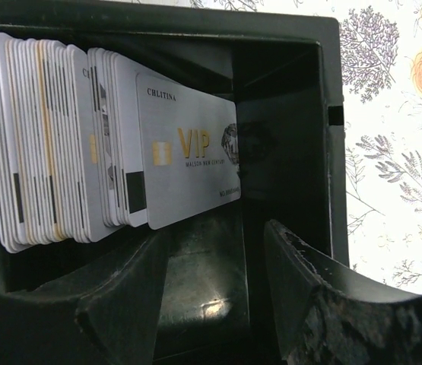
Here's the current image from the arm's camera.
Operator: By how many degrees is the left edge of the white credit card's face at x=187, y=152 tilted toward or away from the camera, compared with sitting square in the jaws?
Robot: 64° toward
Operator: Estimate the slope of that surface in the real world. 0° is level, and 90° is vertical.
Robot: 44°
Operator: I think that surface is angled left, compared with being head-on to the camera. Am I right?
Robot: no
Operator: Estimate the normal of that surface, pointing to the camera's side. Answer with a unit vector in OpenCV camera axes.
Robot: [0.89, 0.03, -0.46]
